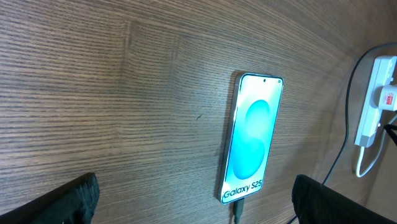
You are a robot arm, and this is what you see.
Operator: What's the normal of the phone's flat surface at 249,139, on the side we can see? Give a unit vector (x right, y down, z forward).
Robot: (0.53, 0.25, -0.81)
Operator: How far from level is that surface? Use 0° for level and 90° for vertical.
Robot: 3 degrees
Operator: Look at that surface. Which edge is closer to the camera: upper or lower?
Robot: upper
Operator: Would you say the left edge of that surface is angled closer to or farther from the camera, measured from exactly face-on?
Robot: closer
